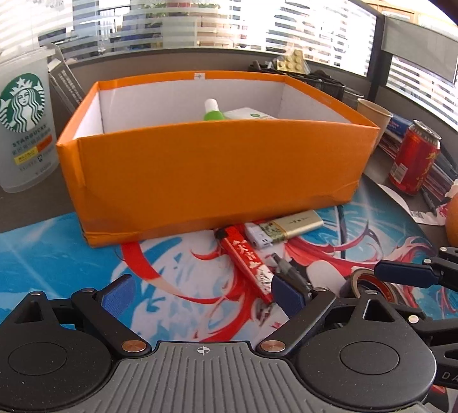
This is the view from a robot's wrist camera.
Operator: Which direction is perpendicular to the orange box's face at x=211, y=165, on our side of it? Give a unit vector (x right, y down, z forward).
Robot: x=0.32, y=0.63, z=-0.71
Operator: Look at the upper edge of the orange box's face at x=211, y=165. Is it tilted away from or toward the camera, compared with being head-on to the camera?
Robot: Toward.
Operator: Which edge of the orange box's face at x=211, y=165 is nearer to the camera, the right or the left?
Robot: Left.
